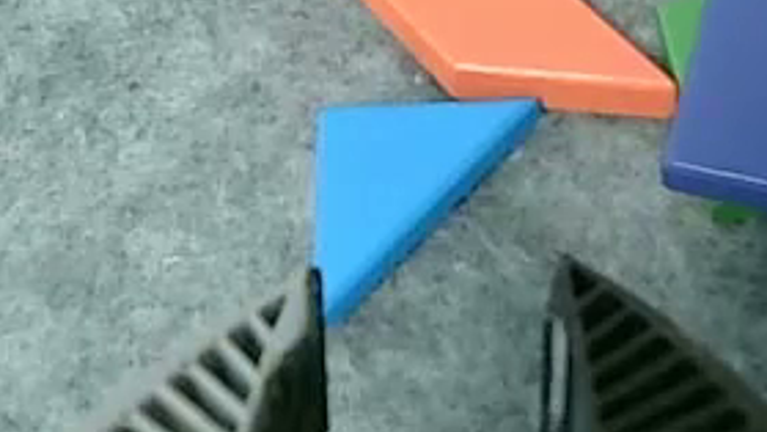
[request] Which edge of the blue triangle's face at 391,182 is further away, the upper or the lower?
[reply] The upper edge.
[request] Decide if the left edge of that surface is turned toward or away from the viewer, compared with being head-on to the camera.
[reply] Away from the viewer.
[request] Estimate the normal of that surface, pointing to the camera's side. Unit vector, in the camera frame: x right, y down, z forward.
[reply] [-0.20, -0.41, -0.89]
